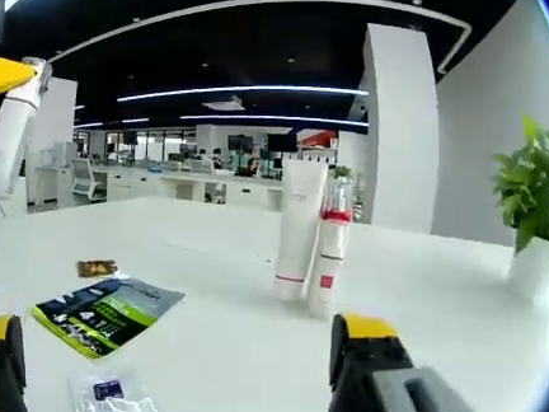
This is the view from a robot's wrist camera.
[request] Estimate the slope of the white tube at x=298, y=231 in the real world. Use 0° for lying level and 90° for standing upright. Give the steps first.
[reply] Ends: upper x=306, y=161; lower x=284, y=300
Axis, lower to upper (right, down, forward): (0.13, -0.99, -0.09)
Up: (0.10, -0.99, -0.14)
Result: 87 deg
